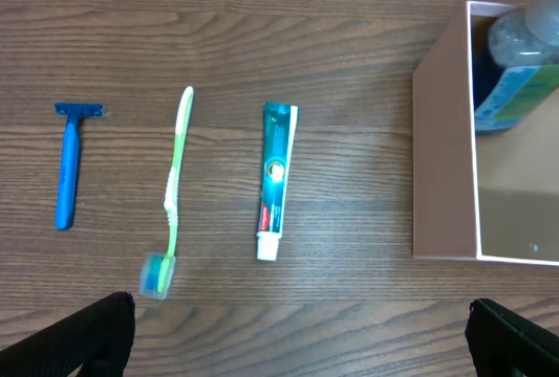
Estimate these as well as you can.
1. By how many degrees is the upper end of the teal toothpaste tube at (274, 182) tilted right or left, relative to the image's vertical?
right by 5°
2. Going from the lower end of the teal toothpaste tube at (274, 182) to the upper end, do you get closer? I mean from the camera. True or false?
false
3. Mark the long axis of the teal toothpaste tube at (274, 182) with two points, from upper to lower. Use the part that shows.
(282, 103) and (267, 260)
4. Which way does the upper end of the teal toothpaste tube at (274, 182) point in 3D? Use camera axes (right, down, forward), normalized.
[0.08, -0.95, 0.29]
